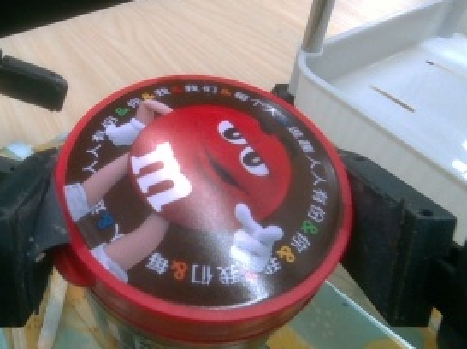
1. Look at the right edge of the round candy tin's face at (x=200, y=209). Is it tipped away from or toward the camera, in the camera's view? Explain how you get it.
Normal (right, down, forward): x=0.19, y=-0.56, z=-0.81
Result: Away.
